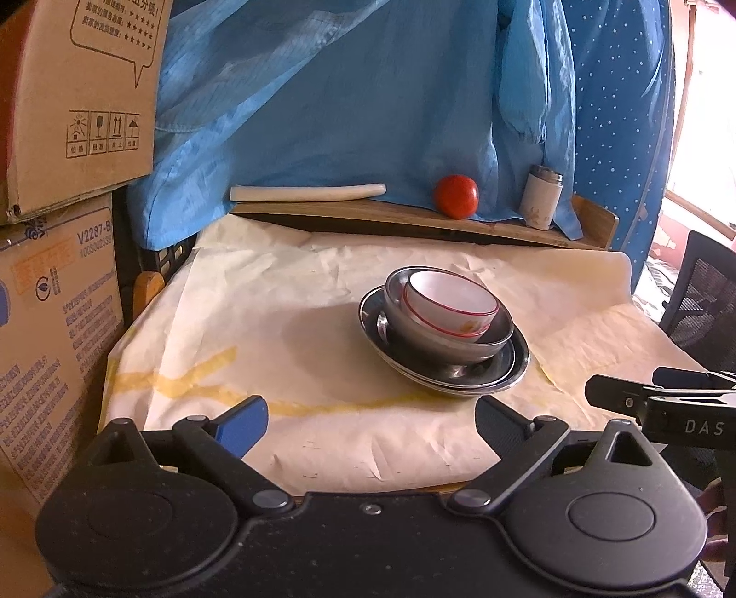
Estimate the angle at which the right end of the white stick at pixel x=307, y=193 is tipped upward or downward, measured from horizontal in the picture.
Up by 1°.
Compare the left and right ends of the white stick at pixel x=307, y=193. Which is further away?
Right.
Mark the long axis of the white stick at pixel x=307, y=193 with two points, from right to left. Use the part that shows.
x=385, y=194 and x=230, y=197
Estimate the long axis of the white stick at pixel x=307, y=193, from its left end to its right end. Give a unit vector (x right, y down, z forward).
[0.92, -0.10, 0.38]
